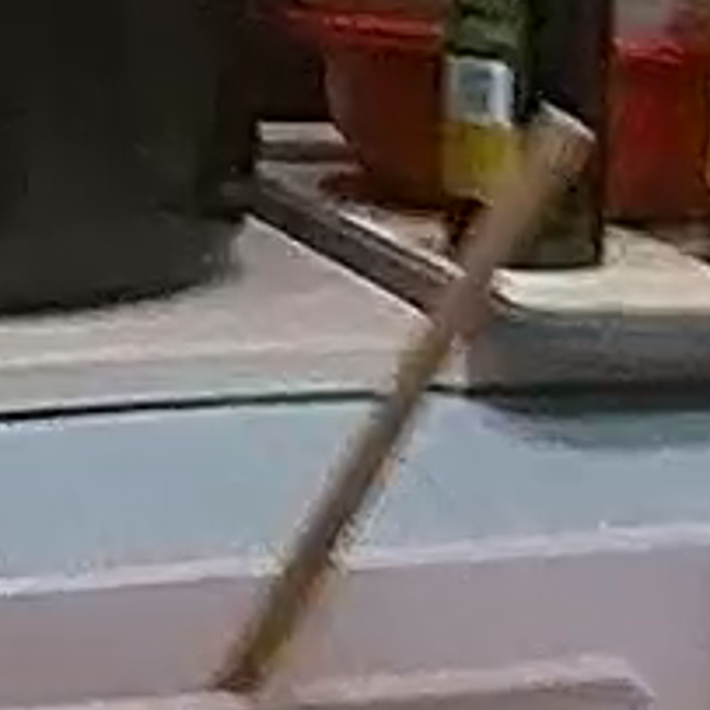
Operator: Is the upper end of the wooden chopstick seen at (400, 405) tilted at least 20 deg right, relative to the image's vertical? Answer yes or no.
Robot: yes
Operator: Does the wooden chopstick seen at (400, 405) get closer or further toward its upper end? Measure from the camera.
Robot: closer
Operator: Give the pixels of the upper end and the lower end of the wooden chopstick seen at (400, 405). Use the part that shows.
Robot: (570, 116) and (229, 695)
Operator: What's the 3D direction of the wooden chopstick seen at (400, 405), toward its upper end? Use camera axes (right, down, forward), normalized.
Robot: (0.49, -0.85, -0.16)
